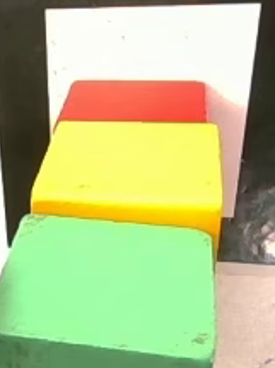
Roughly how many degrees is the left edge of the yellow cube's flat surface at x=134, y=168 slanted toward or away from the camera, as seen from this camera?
toward by 2°

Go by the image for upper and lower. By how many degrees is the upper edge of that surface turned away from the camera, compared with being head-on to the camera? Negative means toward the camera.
64

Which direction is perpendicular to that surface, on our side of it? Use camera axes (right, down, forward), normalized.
x=0.02, y=-0.89, z=-0.46

